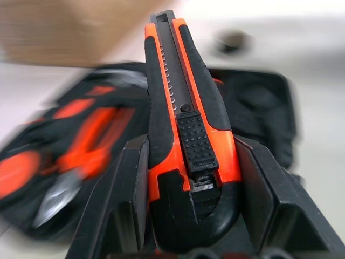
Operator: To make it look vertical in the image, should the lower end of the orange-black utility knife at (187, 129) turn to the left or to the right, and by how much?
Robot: turn it left by 8°
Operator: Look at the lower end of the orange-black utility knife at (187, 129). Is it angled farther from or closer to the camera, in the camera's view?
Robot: closer
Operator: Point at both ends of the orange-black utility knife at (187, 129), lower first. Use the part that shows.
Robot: (204, 250) and (169, 10)
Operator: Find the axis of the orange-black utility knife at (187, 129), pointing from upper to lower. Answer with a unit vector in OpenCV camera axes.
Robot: x=0.07, y=0.76, z=-0.65
